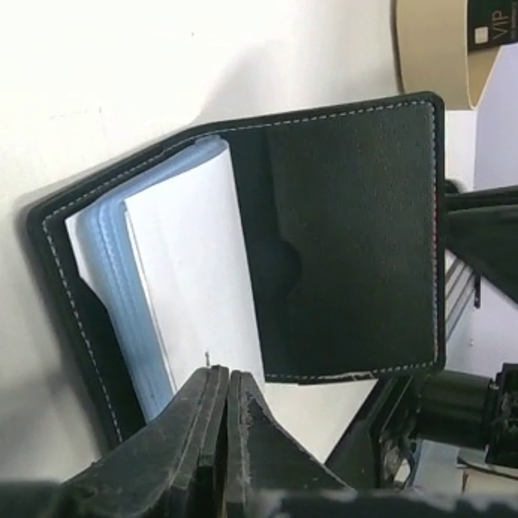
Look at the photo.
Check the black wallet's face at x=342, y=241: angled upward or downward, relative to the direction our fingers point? Upward
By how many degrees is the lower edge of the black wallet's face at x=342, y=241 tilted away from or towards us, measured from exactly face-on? 19 deg away from us
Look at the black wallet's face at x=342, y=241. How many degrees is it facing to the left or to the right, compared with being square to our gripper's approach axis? 5 deg to the left
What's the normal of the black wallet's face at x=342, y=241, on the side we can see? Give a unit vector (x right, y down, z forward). (-0.07, 0.35, -0.93)
